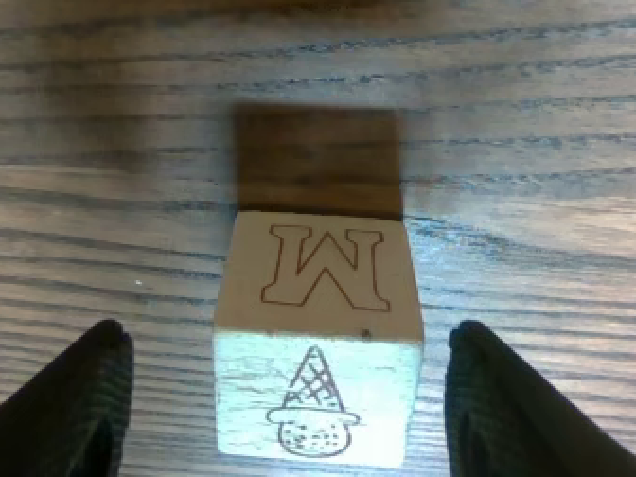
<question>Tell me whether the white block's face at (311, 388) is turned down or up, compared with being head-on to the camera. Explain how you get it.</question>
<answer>Normal (right, down, forward): (-0.02, 0.57, -0.82)
Result: down</answer>
